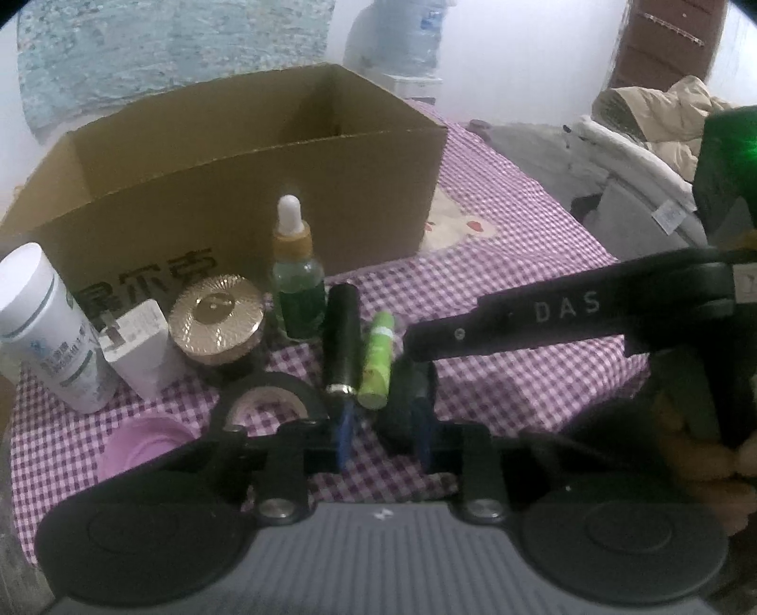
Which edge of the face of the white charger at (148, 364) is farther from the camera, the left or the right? right
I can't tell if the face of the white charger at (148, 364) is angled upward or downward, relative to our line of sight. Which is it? down
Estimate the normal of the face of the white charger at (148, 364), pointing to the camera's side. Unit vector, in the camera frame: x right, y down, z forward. (0.68, 0.58, -0.45)
